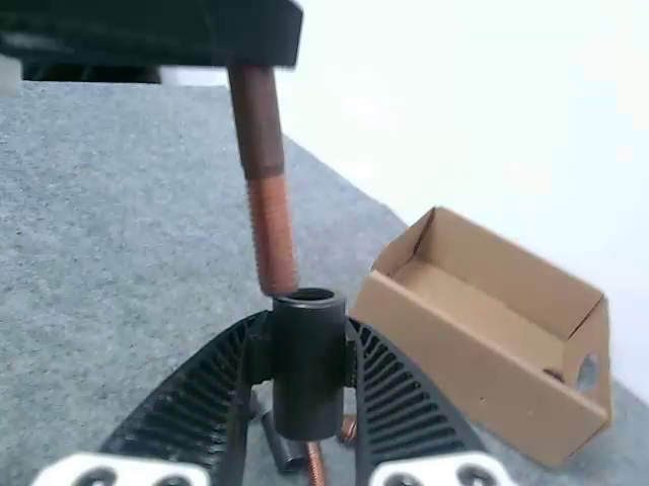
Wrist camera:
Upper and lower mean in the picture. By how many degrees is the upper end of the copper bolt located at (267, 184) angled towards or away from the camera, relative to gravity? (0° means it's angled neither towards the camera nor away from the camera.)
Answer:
2° away
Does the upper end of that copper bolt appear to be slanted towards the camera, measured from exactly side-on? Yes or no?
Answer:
yes
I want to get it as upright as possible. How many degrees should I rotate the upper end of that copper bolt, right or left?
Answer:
turn it 20° right
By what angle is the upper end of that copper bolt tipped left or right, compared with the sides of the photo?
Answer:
7° left
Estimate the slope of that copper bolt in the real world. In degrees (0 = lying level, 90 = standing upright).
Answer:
70°
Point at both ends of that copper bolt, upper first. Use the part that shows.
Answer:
(252, 64) and (281, 294)
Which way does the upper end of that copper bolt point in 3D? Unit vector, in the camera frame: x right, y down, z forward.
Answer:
x=-0.05, y=-0.85, z=-0.52
